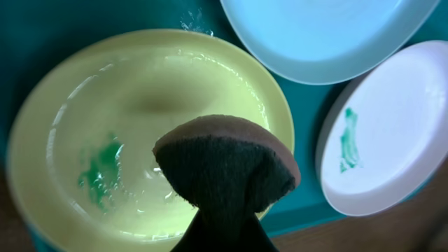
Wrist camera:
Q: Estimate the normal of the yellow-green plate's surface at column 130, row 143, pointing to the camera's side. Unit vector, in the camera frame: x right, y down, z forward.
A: [0.30, 0.38, -0.87]
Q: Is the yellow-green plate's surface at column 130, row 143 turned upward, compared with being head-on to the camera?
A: No
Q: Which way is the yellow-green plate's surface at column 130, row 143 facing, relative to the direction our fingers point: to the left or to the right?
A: Right
